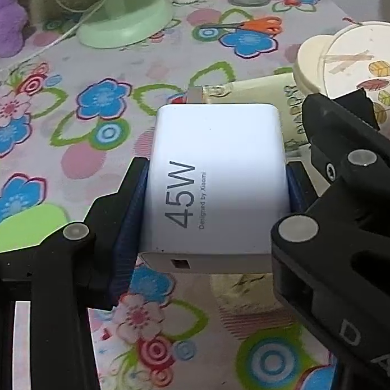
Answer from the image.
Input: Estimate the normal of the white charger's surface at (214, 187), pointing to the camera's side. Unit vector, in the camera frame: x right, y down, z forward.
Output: x=-0.08, y=-0.39, z=-0.92
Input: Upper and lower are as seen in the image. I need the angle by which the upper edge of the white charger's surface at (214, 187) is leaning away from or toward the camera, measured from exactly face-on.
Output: away from the camera by 24 deg
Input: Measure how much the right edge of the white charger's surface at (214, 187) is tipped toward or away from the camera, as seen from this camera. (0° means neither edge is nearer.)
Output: toward the camera by 2 deg
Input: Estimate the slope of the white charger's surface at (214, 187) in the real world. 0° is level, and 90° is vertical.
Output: 10 deg
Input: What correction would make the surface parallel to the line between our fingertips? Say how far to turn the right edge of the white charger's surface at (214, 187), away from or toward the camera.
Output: turn it away from the camera by 3 deg
